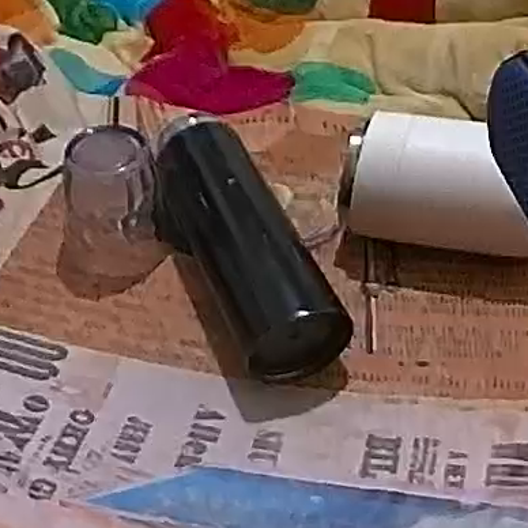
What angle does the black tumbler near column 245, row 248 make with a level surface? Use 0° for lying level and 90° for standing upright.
0°
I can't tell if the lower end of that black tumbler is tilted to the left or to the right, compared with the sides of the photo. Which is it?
to the right
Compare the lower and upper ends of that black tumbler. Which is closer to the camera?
the lower end
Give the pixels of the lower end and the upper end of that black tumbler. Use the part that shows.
column 317, row 370 and column 174, row 123
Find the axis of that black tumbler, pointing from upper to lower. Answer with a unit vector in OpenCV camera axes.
[0.39, 0.67, -0.63]
